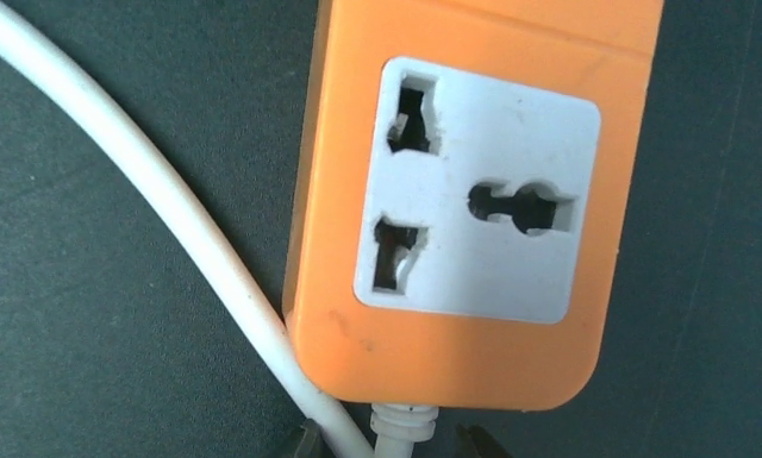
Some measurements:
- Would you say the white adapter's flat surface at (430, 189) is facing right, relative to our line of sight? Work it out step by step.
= Normal (right, down, forward): (0.21, -0.03, -0.98)
Result: yes
